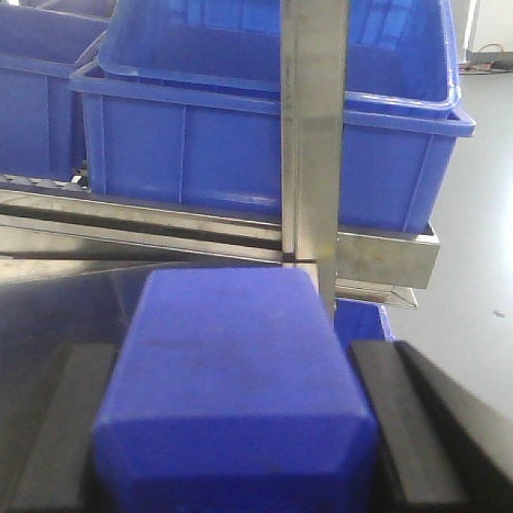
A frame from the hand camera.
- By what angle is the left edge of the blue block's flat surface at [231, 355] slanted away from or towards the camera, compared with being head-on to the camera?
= Away by 3 degrees.
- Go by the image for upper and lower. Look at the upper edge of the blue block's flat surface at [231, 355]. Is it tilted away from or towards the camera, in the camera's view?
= Away.
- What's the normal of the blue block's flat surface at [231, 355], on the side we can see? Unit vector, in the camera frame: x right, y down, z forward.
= [-0.01, -0.91, -0.42]
